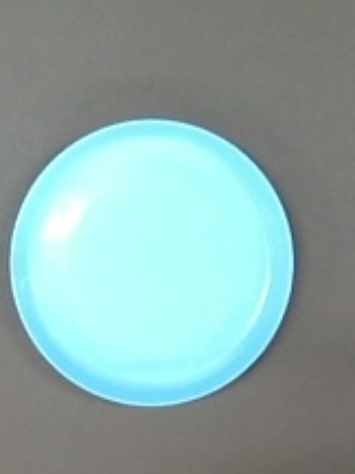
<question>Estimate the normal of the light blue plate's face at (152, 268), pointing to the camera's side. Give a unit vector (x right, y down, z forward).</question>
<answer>x=0.01, y=-0.02, z=-1.00</answer>
